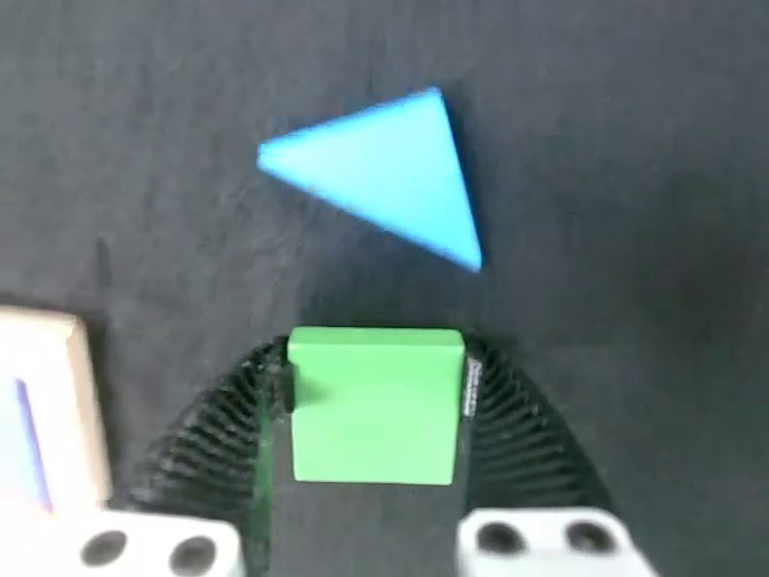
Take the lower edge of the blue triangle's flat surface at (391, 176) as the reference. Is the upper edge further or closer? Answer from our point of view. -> Closer.
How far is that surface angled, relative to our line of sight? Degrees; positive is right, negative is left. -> 2
